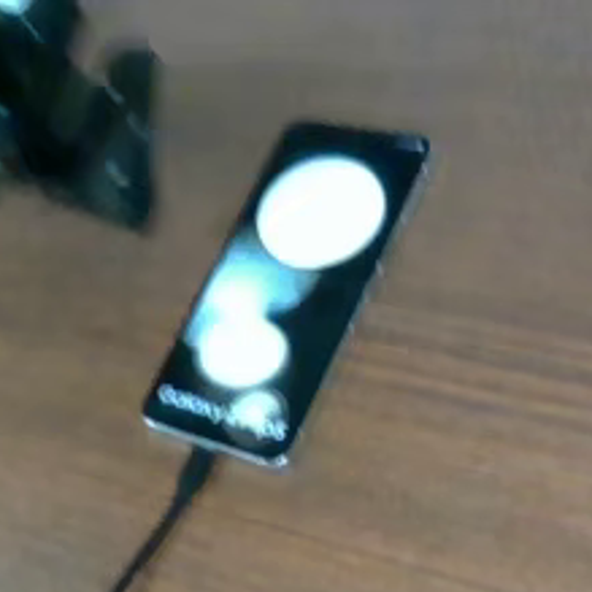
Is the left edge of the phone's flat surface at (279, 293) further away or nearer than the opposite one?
further away
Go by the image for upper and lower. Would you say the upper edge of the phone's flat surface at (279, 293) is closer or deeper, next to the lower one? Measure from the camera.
deeper
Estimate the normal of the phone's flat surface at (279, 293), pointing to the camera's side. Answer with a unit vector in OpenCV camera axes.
x=-0.18, y=-0.54, z=-0.82
